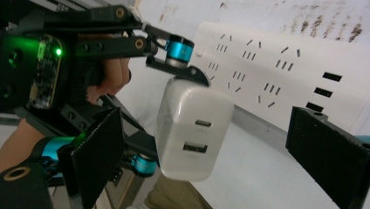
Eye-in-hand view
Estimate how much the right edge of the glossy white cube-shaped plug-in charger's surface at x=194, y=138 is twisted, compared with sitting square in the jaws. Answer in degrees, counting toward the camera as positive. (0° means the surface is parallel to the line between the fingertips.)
-8
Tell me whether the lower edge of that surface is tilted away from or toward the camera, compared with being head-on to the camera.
Away from the camera.
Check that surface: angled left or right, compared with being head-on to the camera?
Right.
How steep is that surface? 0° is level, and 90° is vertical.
59°.
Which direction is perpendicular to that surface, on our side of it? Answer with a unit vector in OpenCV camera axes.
[0.15, 0.22, -0.96]
